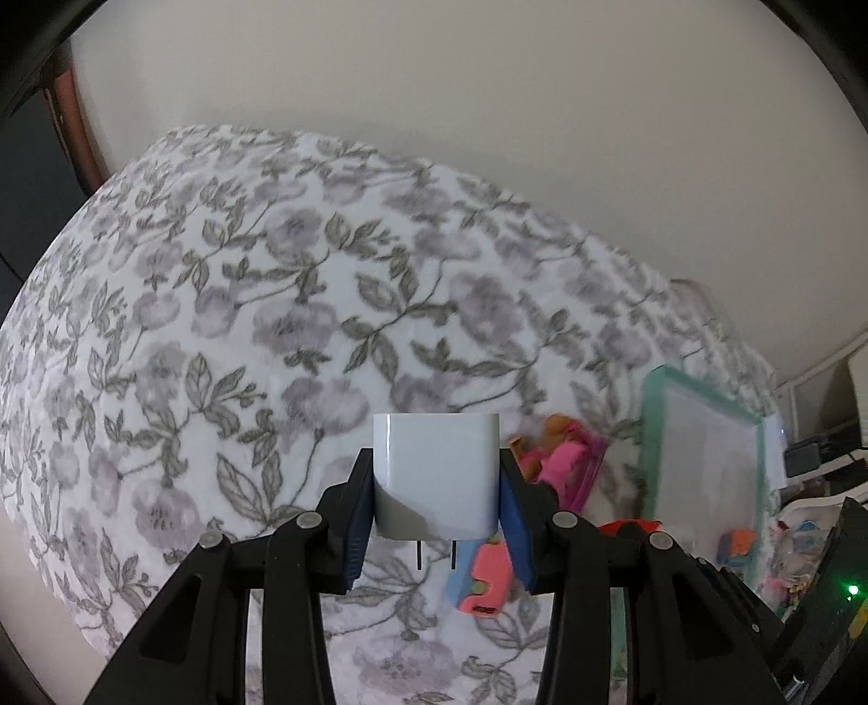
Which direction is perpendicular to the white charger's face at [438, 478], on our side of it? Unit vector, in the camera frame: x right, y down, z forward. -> [-0.02, -0.20, -0.98]
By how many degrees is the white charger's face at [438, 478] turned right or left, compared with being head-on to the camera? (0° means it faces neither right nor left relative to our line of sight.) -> 0 degrees
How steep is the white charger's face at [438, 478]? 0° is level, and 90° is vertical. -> 18 degrees
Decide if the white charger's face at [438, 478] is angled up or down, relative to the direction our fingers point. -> up
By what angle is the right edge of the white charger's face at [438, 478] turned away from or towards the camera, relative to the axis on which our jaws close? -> 2 degrees towards
